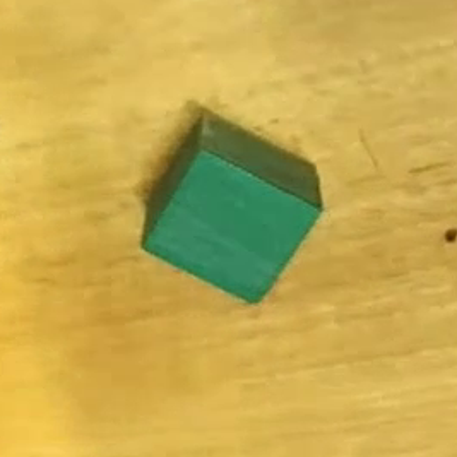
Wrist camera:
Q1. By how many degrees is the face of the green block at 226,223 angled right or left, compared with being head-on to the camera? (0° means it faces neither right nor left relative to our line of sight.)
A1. 5 degrees left

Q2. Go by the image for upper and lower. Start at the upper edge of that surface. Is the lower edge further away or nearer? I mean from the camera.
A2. further away

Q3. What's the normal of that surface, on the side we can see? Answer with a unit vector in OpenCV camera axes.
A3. x=-0.08, y=0.47, z=-0.88

